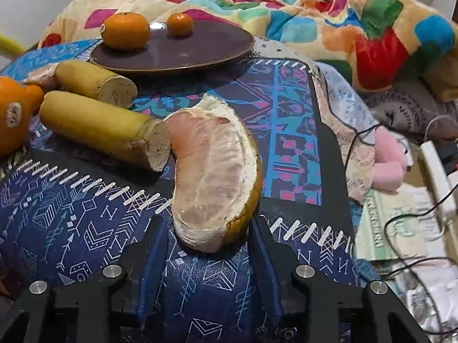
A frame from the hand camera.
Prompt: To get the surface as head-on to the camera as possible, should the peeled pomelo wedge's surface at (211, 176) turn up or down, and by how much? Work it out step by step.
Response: Normal (right, down, forward): (-0.24, -0.56, -0.79)
Result: Turn it down by 35 deg.

